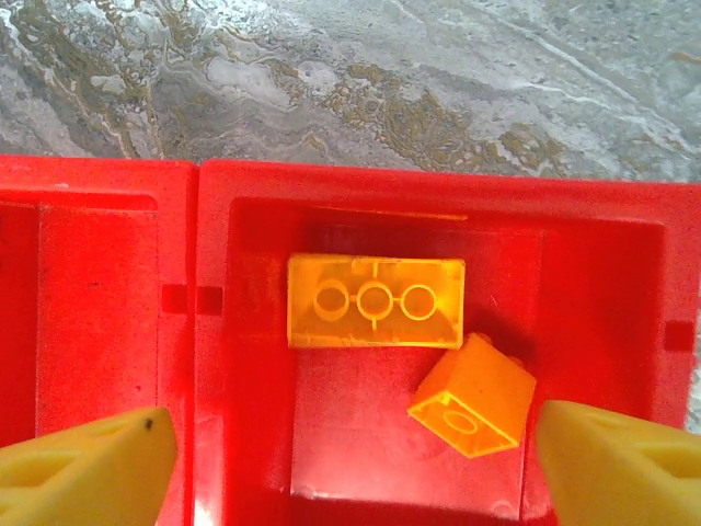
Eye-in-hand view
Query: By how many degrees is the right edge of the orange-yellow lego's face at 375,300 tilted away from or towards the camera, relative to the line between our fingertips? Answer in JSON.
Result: {"direction": "away", "degrees": 5}
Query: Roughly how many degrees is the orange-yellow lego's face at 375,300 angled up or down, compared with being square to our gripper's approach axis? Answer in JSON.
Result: {"direction": "up", "degrees": 24}
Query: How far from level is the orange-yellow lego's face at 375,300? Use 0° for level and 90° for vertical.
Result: 9°
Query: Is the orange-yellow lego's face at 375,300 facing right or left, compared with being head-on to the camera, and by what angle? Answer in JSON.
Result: {"direction": "right", "degrees": 7}
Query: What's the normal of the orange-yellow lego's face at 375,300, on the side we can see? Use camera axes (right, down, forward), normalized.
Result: (0.07, 0.02, -1.00)
